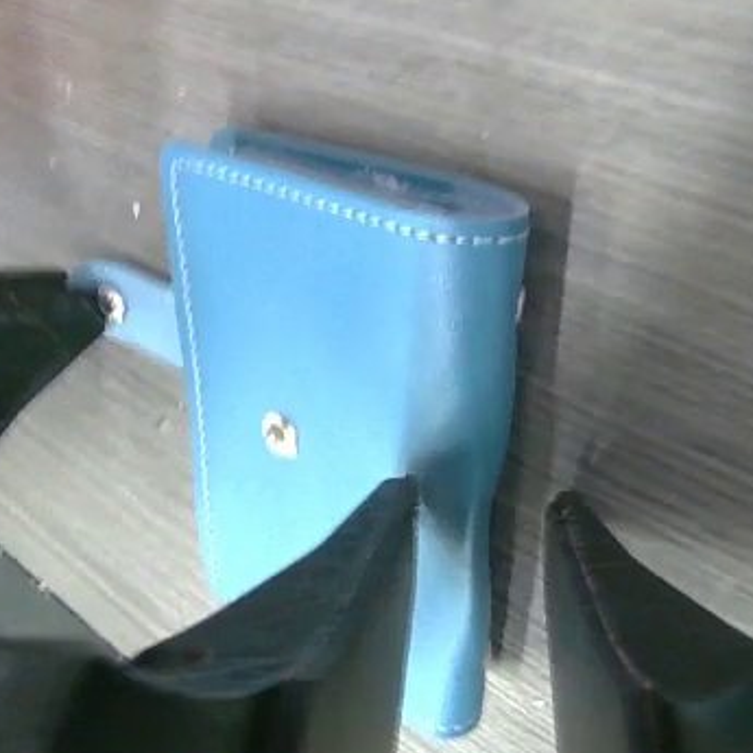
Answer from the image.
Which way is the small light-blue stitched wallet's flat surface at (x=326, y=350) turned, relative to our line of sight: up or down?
Down
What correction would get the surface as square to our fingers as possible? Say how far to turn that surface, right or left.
Turn it right by 36 degrees
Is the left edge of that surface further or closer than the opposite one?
Further
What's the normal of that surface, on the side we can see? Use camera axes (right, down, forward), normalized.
[-0.66, 0.36, -0.66]
